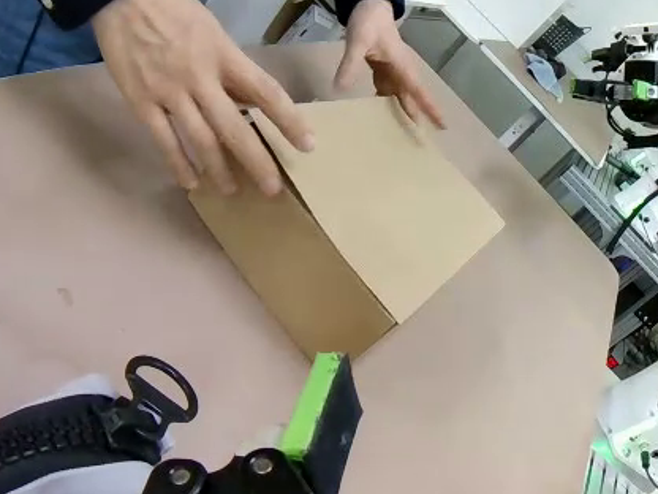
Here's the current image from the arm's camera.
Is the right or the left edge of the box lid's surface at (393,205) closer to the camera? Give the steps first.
Normal (right, down, forward): [0.56, -0.58, -0.59]
Result: Left
